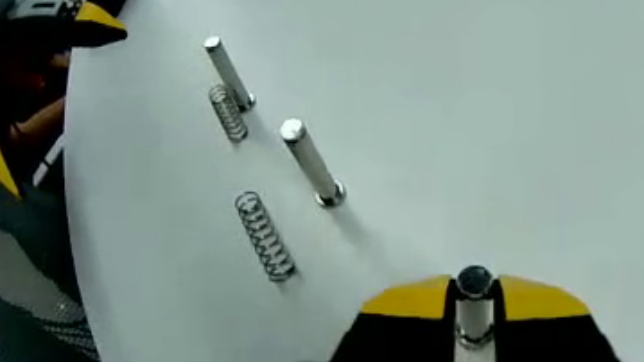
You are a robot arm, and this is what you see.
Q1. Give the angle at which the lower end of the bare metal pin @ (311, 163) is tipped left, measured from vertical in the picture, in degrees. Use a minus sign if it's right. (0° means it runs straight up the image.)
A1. -31

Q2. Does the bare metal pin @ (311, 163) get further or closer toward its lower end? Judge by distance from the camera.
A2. Further.

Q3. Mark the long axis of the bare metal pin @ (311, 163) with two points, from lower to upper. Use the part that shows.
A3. (337, 205) and (287, 120)

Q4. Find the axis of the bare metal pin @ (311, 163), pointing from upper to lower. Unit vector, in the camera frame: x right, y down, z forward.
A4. (0.32, 0.51, 0.80)

